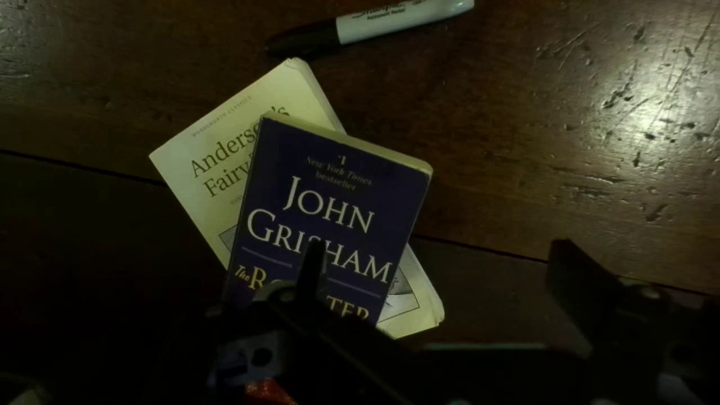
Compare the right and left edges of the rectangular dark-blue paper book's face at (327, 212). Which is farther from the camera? left
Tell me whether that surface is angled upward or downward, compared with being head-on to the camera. down
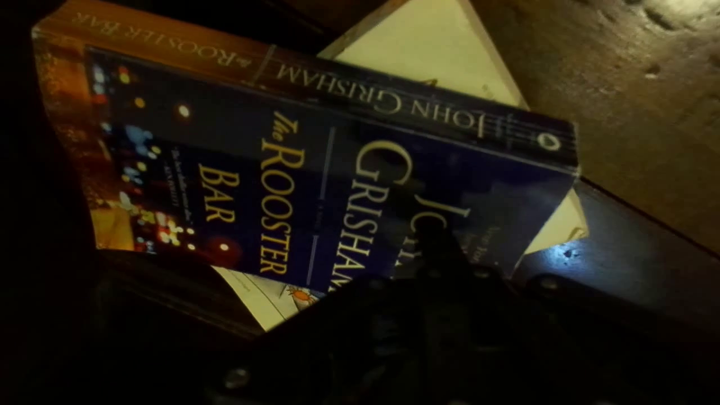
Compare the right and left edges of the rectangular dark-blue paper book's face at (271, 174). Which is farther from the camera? left
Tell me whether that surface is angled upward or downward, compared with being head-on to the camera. down
